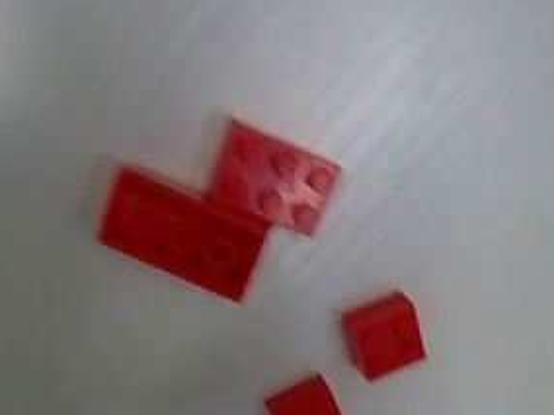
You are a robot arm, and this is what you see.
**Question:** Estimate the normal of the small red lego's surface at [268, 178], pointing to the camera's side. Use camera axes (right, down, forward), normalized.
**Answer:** (0.25, 0.13, -0.96)

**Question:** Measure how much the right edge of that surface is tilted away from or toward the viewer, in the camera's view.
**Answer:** 14 degrees away from the viewer

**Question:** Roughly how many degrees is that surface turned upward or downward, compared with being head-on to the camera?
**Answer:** 6 degrees downward

